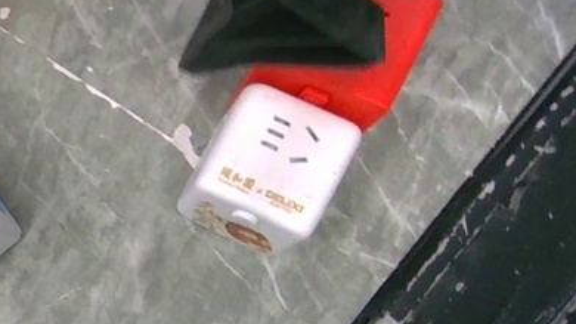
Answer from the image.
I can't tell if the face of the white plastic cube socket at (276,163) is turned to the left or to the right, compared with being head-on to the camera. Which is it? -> right
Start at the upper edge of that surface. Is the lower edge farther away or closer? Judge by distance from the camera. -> closer
